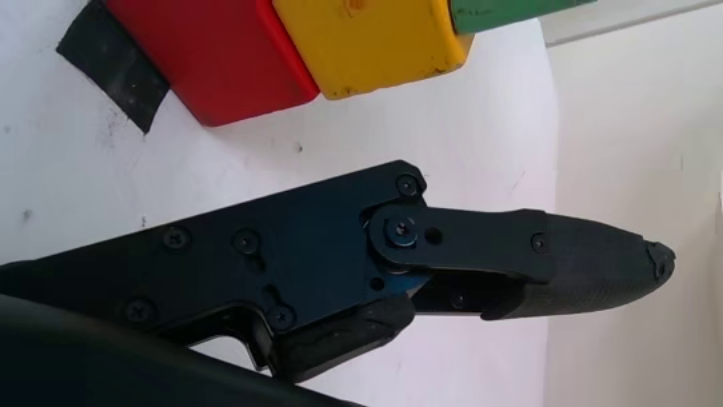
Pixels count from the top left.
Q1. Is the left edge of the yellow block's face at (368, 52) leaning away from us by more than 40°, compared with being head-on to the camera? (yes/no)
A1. No.

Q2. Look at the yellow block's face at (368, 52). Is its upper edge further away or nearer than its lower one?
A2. Nearer.

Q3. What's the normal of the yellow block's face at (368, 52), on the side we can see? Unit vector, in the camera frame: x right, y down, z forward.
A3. (-0.22, 0.76, -0.62)

